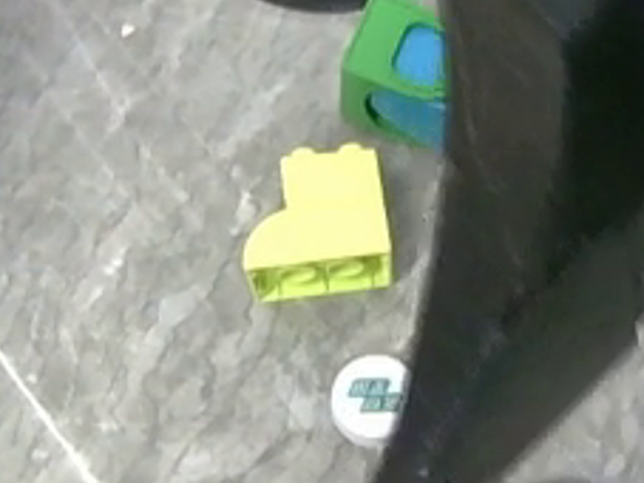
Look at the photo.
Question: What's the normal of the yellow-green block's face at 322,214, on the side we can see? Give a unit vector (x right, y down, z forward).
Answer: (-0.07, -0.41, -0.91)

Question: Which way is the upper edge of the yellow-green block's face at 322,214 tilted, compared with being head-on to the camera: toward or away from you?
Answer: away

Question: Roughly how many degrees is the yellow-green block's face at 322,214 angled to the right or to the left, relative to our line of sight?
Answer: 5 deg left

